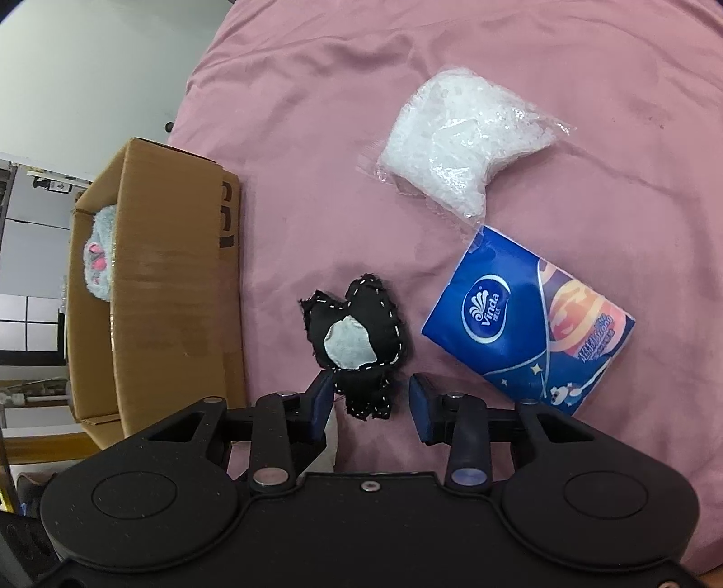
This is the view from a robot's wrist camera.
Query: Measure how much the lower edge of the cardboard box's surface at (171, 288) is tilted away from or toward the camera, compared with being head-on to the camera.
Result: Toward the camera by 7 degrees.
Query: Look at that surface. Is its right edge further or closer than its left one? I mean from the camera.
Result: Further.
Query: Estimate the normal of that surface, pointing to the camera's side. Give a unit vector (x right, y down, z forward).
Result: [0.84, -0.10, -0.53]
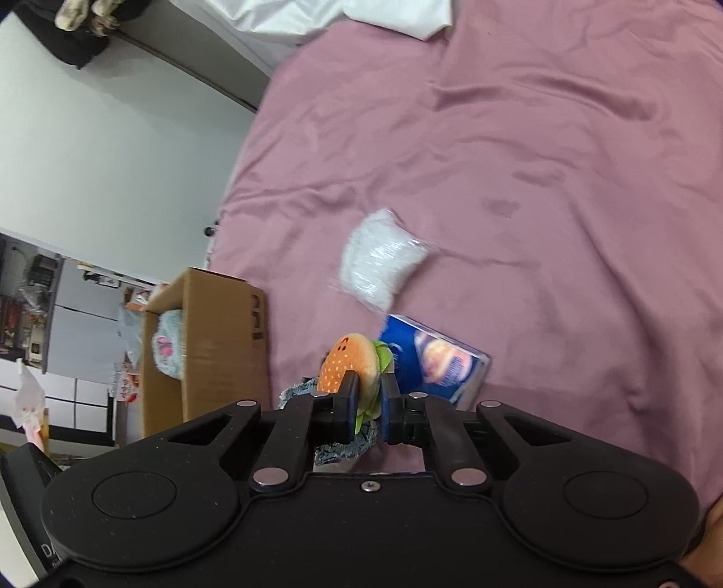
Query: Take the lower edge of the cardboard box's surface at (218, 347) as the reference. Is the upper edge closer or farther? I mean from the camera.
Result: Farther.
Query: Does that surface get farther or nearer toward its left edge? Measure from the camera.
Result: Nearer.
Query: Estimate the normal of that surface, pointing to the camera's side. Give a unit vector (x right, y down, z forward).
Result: [0.75, -0.32, -0.58]
